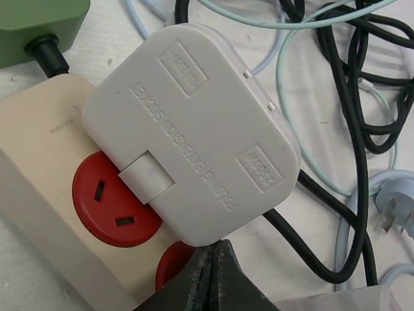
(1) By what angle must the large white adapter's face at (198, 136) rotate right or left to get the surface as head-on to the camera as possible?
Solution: turn it 15 degrees right
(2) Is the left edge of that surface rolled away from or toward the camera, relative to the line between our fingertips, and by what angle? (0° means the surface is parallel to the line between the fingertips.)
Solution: 10 degrees away
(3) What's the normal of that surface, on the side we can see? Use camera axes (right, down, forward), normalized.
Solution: [-0.23, 0.30, -0.93]
